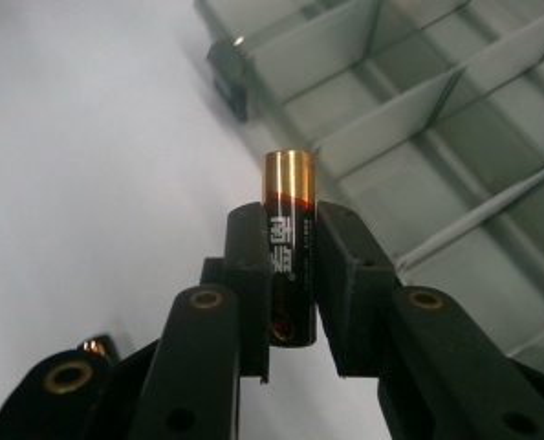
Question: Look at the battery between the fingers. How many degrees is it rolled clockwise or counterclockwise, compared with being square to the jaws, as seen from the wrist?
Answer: 1 degree CCW

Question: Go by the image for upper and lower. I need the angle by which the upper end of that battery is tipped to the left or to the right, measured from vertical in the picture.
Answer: 1 degree left

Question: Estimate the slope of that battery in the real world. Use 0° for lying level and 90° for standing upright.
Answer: 10 degrees

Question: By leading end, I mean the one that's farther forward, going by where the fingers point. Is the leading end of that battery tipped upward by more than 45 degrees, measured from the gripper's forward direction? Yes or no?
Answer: yes

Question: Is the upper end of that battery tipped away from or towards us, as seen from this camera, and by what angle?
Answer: 5 degrees away

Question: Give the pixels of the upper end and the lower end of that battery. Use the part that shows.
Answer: column 288, row 150 and column 292, row 345

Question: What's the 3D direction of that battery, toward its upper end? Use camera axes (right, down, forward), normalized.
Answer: (-0.01, -0.99, 0.15)

